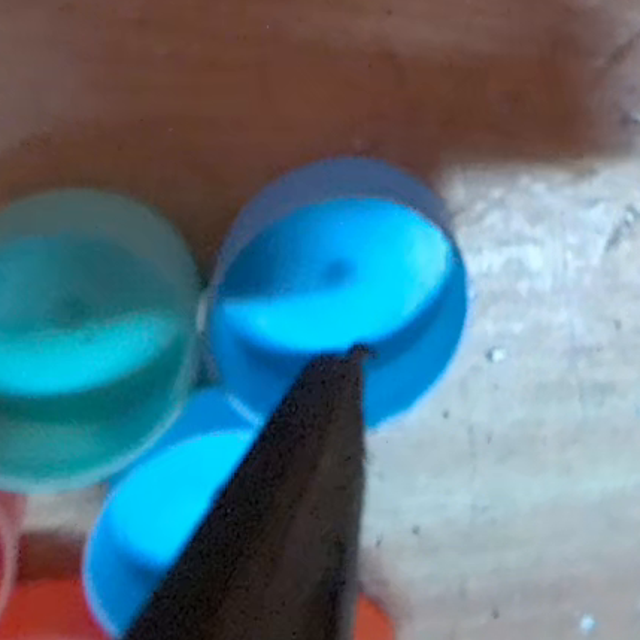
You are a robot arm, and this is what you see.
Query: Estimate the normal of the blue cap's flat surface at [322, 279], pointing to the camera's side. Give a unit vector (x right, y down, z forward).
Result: (0.01, 0.65, -0.76)
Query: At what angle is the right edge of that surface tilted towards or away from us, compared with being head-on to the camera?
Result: away from us by 1°
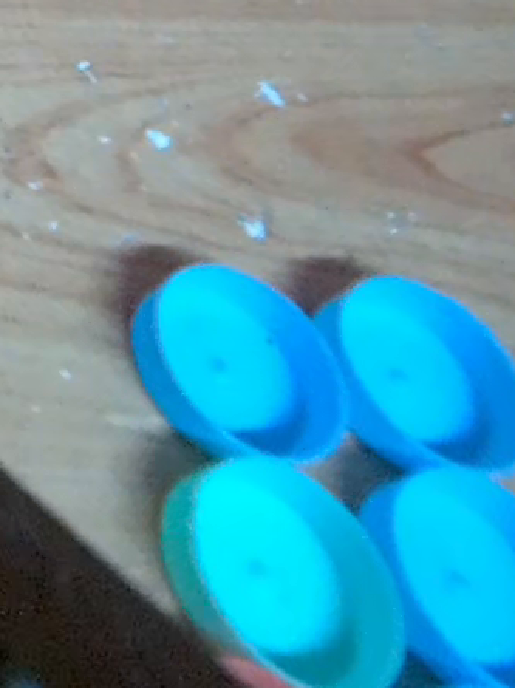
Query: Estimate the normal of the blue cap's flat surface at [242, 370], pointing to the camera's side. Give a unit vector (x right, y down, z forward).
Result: (0.60, -0.29, -0.74)
